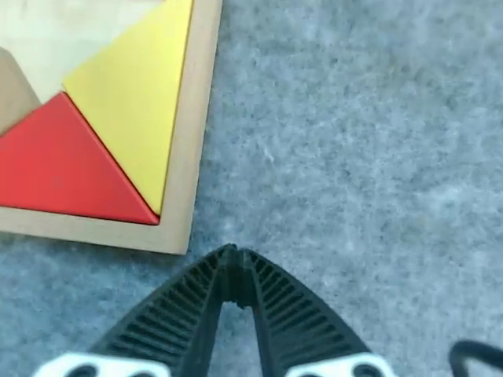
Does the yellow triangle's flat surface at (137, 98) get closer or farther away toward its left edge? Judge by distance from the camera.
farther away
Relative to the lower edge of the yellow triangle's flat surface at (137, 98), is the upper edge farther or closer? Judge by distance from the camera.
farther
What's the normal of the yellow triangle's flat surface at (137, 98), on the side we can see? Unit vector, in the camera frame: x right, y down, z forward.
[-0.09, -0.13, -0.99]
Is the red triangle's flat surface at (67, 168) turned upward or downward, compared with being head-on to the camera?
up
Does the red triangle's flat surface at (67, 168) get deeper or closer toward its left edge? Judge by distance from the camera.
deeper
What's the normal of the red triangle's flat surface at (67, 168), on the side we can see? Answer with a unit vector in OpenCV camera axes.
[-0.11, -0.13, -0.99]
